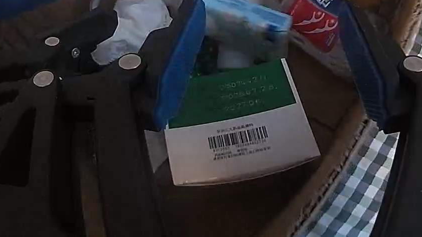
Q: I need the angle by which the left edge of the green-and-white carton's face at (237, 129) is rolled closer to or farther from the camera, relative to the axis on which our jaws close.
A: 2 degrees farther from the camera
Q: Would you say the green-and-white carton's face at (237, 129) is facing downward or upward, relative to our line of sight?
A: Upward
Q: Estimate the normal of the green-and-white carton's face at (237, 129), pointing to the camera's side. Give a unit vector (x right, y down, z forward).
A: [-0.19, -0.22, -0.96]
